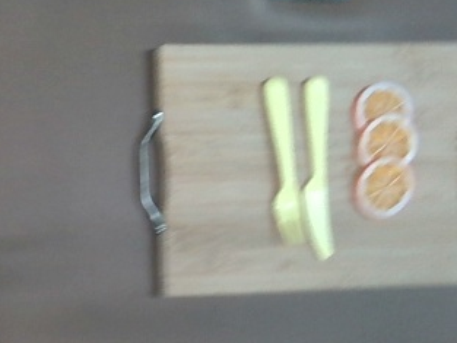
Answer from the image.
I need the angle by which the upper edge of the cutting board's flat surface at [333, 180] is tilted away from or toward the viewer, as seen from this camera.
4° away

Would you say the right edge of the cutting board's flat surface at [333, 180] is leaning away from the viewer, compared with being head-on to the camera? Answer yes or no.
yes

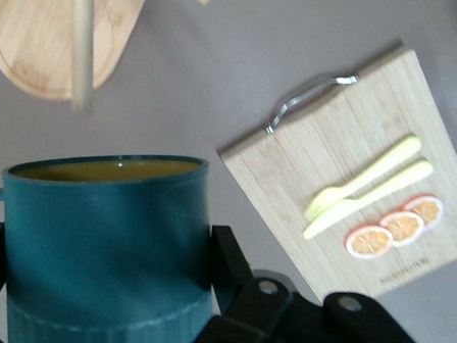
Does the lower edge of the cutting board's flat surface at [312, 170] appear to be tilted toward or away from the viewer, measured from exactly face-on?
away

